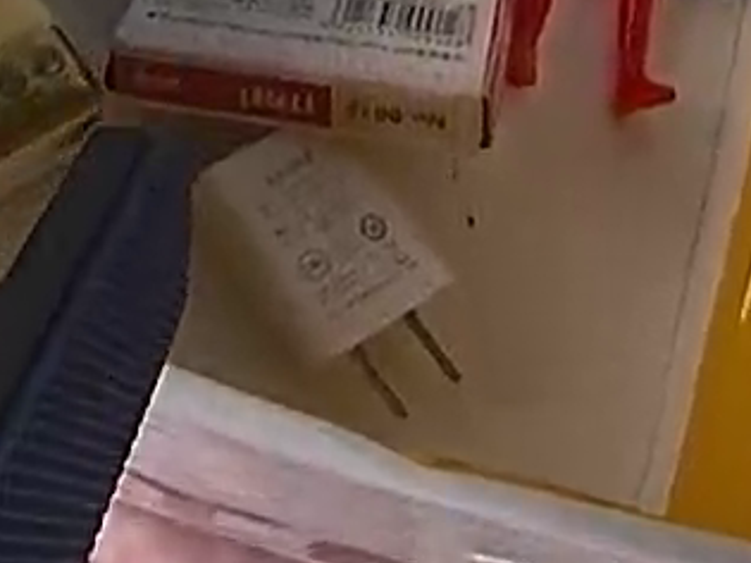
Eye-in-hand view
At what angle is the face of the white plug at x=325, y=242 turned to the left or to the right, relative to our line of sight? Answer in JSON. {"direction": "right", "degrees": 9}
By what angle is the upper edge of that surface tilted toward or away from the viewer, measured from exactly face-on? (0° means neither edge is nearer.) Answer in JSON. {"direction": "away", "degrees": 14}
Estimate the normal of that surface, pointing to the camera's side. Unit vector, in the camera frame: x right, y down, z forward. (0.18, -0.22, -0.96)
